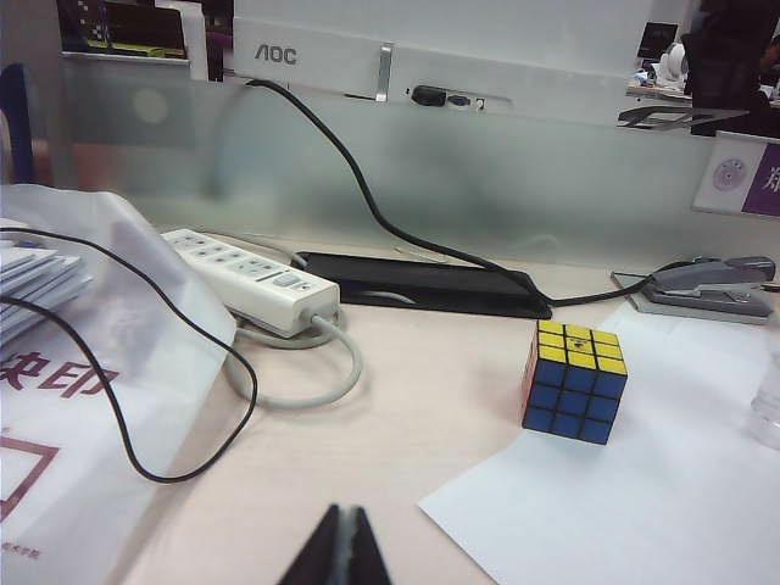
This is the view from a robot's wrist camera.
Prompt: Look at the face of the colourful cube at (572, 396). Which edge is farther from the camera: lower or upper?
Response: lower

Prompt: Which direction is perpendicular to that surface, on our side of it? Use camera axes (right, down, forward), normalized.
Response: x=-0.21, y=0.42, z=-0.88

